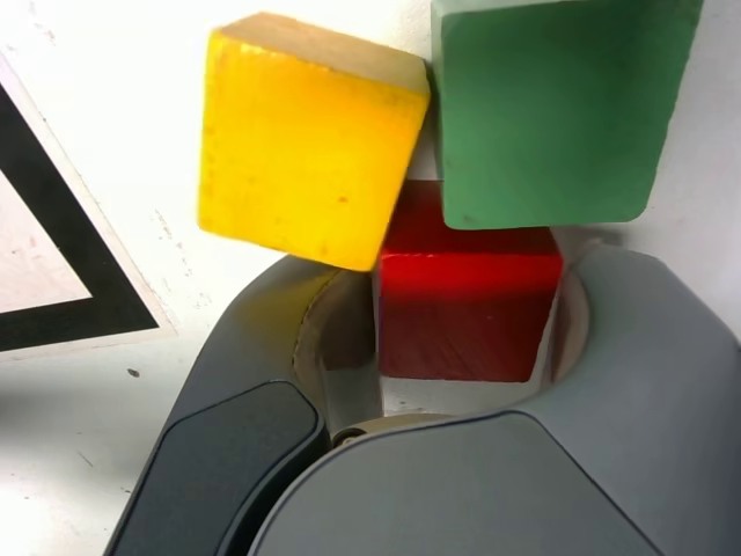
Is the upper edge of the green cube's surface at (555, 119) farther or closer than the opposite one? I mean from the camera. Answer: Closer
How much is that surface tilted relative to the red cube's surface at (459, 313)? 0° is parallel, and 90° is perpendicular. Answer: 4 degrees
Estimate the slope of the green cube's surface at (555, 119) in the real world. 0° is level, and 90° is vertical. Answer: 2 degrees
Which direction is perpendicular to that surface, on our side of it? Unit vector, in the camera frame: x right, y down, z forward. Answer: [-0.10, 0.56, -0.82]
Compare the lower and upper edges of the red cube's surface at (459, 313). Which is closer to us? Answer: Upper
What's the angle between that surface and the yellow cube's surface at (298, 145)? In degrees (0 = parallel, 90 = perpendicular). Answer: 3 degrees
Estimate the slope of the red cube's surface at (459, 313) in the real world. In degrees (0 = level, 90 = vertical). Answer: 4 degrees
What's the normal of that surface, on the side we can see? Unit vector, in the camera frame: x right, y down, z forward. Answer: [-0.08, 0.51, -0.86]
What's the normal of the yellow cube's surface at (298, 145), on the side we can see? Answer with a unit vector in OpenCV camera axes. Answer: [-0.06, 0.54, -0.84]
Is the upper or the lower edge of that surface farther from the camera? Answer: Lower
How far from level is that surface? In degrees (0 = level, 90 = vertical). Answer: 2 degrees
